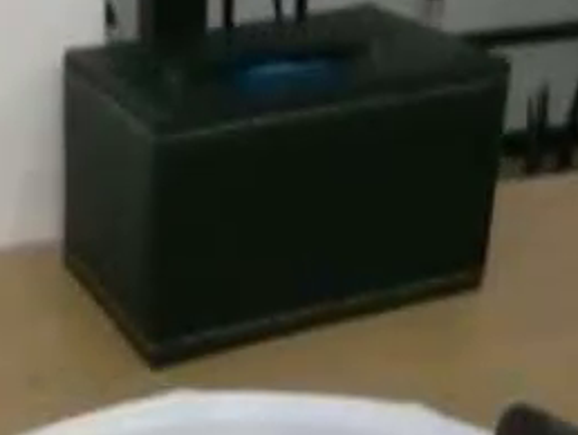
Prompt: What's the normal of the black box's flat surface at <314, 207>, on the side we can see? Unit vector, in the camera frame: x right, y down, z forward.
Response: [0.51, 0.32, -0.80]

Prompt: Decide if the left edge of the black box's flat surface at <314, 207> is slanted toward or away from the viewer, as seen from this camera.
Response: Toward.

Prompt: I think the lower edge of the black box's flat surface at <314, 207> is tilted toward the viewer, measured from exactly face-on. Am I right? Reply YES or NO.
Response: NO

